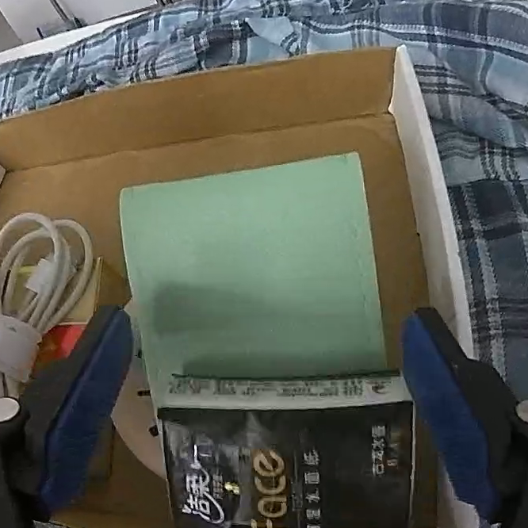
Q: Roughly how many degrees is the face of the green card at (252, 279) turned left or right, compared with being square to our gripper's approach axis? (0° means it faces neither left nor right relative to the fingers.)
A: 16° left.
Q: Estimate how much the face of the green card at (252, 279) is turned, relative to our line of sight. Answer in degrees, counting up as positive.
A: -6
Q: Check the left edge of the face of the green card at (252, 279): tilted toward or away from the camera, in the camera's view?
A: Away.
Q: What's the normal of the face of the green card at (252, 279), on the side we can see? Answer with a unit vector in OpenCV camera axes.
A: x=-0.25, y=0.08, z=-0.96
